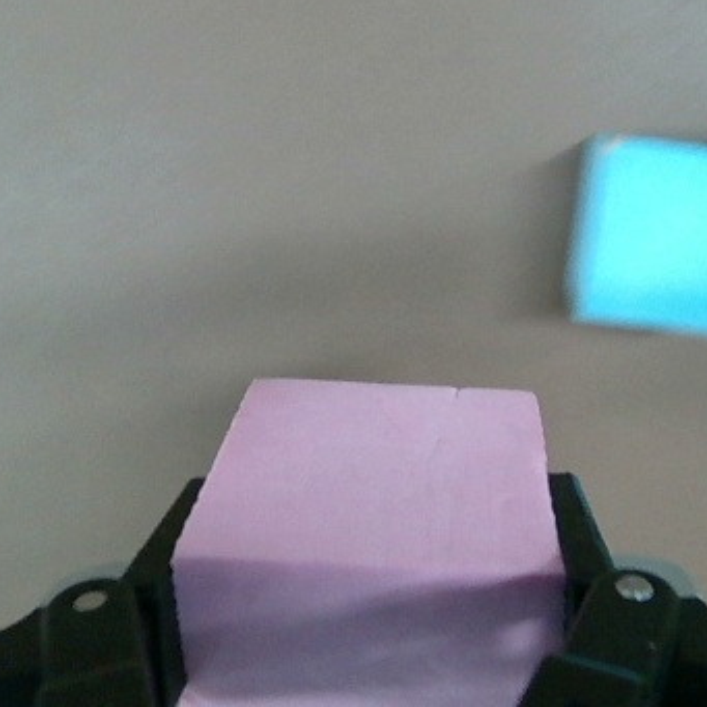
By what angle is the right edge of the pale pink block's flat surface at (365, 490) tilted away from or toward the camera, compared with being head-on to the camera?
1° toward the camera
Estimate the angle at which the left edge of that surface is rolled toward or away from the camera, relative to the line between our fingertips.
2° toward the camera
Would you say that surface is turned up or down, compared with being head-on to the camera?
up
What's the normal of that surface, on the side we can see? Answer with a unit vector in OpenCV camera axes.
[-0.01, -0.91, -0.42]
